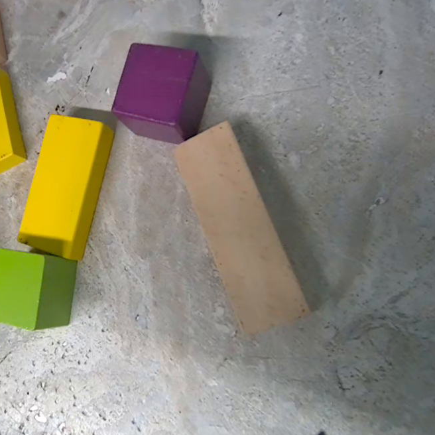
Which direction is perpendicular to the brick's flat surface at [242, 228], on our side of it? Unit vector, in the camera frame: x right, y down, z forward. [-0.15, -0.14, -0.98]
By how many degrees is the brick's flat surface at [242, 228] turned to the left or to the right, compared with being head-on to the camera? 6° to the left
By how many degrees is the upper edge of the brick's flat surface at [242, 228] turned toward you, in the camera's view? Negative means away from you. -7
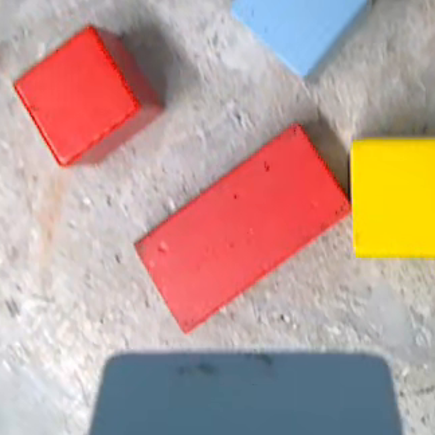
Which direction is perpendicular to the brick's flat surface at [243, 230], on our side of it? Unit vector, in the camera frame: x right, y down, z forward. [-0.17, 0.10, -0.98]
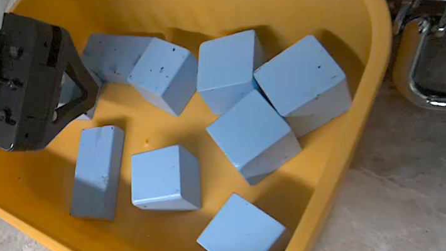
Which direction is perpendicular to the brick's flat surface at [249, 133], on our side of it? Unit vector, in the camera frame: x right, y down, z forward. [-0.23, -0.32, -0.92]
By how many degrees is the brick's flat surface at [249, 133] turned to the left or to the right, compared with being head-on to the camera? 11° to the left
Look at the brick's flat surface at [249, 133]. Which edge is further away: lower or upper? The upper edge
